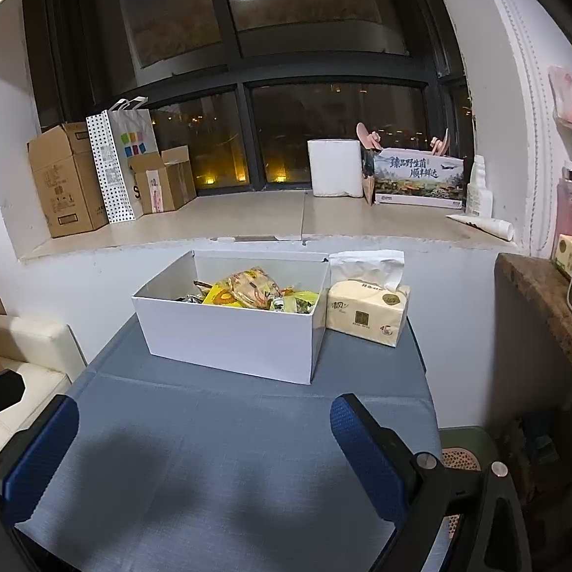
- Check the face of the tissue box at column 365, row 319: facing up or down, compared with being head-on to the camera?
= Down
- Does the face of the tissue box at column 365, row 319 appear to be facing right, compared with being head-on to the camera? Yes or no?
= No
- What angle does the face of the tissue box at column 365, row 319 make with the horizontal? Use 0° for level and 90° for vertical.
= 90 deg
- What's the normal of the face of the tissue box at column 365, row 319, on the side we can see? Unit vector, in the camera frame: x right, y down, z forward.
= x=-0.48, y=0.42, z=-0.77
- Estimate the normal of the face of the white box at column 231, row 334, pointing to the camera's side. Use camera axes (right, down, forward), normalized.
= x=-0.23, y=0.47, z=-0.85
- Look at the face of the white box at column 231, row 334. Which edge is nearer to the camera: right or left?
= The right edge
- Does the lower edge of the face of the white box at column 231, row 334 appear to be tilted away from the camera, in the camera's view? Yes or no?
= Yes
